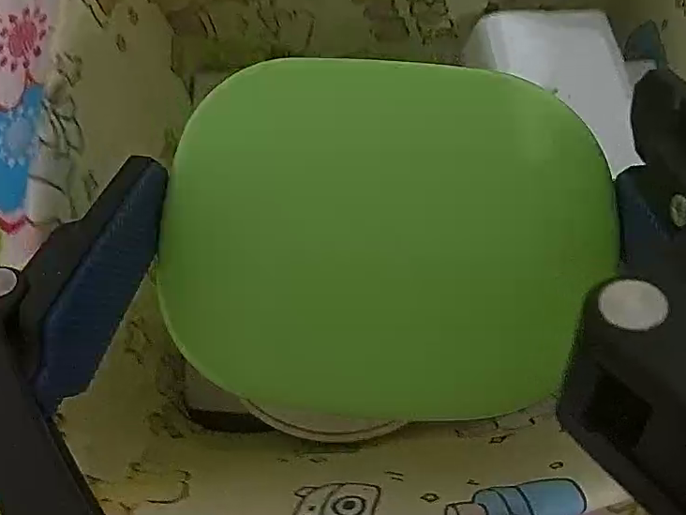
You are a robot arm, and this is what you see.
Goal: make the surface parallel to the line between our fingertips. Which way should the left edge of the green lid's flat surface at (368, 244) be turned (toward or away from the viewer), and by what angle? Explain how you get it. Normal (right, down, forward): x=-0.06, y=-0.03, z=-1.00
Line between the fingertips: x=1.00, y=0.02, z=-0.06
Result: 0 deg
